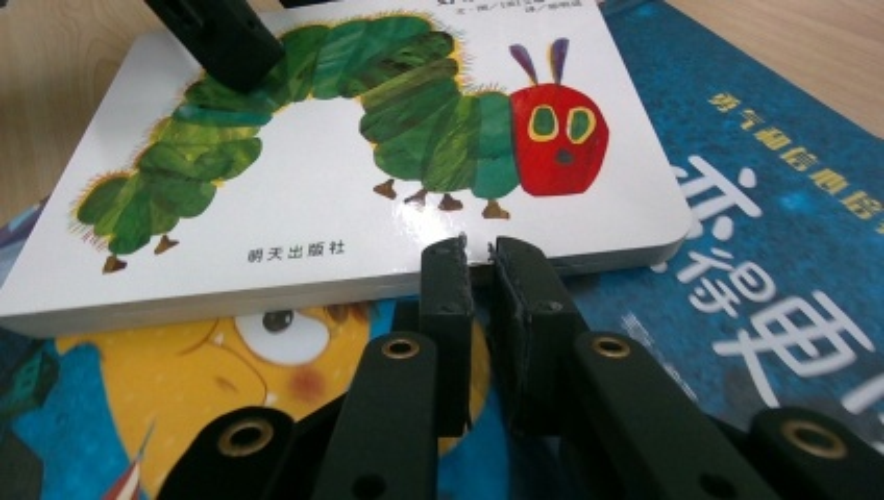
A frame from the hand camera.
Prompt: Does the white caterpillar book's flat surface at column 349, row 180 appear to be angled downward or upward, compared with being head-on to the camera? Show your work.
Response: Normal (right, down, forward): x=-0.10, y=-0.53, z=-0.84
Result: upward

